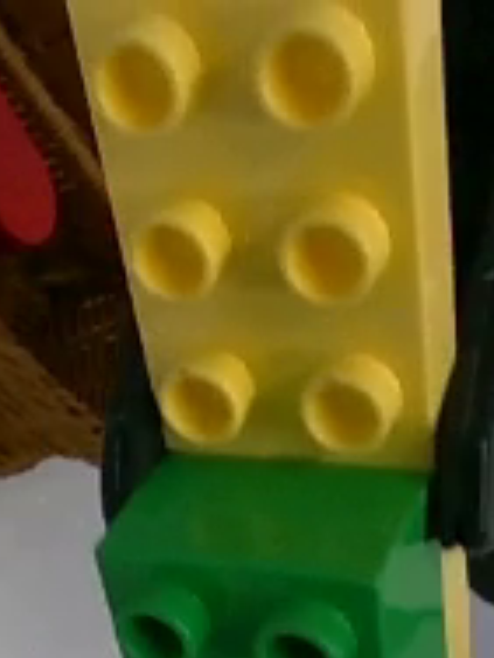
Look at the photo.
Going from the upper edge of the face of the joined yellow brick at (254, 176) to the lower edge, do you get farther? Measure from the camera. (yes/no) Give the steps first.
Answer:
Normal (right, down, forward): [-0.31, 0.42, -0.85]
Result: Yes.
